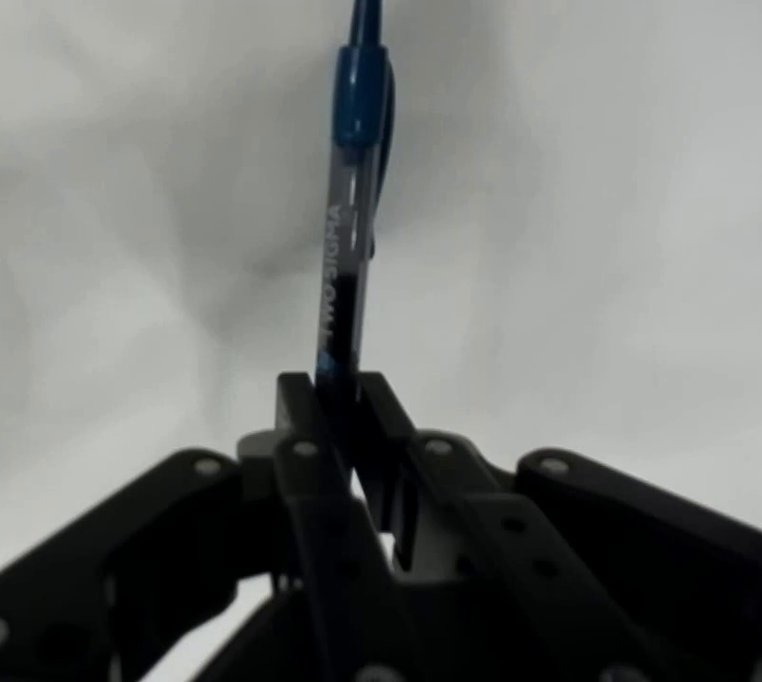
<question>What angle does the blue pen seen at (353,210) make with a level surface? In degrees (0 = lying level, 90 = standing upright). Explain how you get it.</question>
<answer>Ends: lower (334,399); upper (374,0)
Axis, upper to lower (right, down, forward): [-0.11, 0.98, 0.19]
Up: [0.17, 0.33, -0.93]
Result: 7 degrees.</answer>
